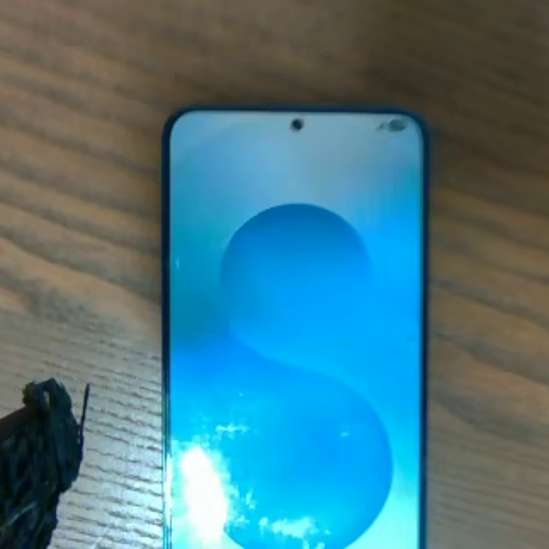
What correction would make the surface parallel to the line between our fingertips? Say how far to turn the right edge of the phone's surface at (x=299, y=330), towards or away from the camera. Turn it towards the camera by 4°.
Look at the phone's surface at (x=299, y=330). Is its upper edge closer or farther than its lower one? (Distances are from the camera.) Closer.
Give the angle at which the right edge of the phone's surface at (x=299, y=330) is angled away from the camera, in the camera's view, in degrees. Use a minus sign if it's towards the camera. -1
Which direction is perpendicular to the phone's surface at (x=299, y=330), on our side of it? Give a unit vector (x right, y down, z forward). [-0.06, 0.08, -1.00]
